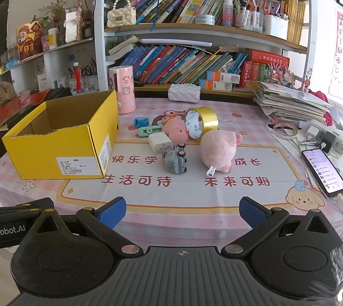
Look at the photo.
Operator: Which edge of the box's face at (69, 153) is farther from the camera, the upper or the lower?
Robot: the lower edge
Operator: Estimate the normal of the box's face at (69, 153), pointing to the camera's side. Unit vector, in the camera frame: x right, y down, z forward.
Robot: x=0.10, y=0.58, z=-0.81
